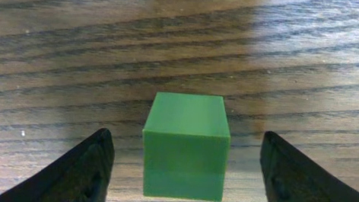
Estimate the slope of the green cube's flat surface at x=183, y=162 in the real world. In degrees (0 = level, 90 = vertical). 3 degrees
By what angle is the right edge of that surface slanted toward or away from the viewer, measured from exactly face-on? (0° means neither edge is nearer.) 3 degrees toward the viewer
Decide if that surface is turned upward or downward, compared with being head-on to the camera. Downward
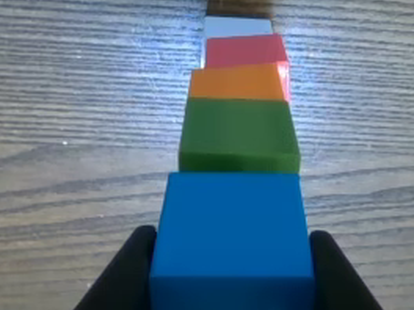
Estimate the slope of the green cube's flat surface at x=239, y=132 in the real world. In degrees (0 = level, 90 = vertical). 85 degrees
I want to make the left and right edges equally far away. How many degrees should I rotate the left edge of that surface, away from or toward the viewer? 0 degrees
